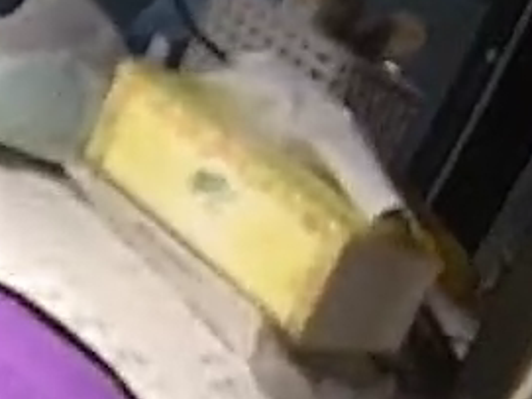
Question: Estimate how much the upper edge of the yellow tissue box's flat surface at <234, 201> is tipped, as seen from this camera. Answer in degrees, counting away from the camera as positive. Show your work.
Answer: Normal (right, down, forward): [-0.54, -0.06, -0.84]
Result: 4

